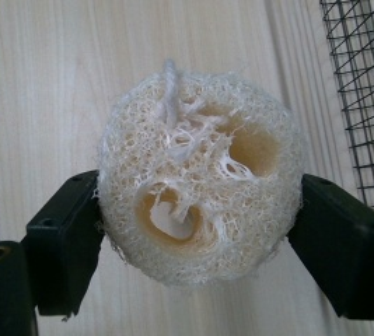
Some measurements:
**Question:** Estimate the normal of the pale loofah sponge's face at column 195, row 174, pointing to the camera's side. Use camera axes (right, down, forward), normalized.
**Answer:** (0.13, 0.09, -0.99)

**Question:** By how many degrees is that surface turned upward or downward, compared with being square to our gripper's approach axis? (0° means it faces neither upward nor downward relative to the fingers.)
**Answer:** upward by 13 degrees

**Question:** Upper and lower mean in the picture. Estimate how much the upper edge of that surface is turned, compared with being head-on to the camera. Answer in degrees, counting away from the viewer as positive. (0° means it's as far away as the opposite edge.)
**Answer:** -6

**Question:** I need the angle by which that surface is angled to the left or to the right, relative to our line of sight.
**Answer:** to the right by 9 degrees

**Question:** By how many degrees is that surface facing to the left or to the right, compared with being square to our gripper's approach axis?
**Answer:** to the right by 3 degrees

